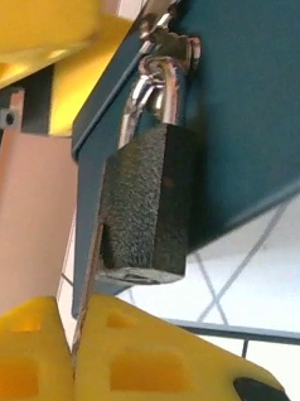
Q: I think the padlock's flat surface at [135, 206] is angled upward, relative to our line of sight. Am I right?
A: yes
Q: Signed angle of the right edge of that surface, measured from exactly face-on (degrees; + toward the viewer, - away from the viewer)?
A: 56
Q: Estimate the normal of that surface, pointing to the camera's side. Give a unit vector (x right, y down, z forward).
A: x=-0.80, y=-0.18, z=-0.58
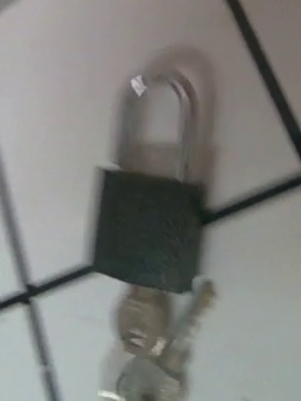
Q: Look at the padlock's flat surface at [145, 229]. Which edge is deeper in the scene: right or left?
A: left
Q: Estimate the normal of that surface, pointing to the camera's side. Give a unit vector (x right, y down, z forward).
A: x=-0.48, y=0.05, z=-0.88
